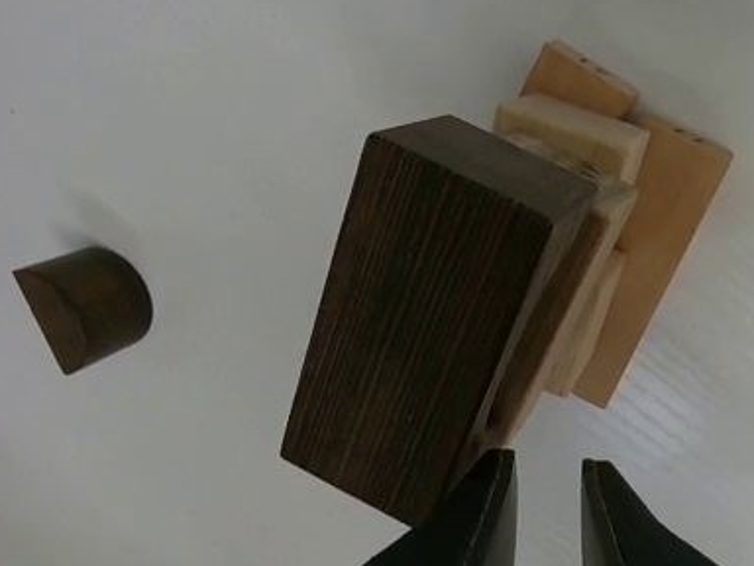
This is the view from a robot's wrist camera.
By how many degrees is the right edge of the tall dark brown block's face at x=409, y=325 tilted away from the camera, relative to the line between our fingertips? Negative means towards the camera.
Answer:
-15
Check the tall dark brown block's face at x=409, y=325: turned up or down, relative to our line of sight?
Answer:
down
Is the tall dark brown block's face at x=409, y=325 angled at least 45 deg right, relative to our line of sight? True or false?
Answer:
false
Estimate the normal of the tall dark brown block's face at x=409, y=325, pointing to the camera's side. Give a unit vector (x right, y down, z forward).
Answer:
x=-0.44, y=0.30, z=-0.85
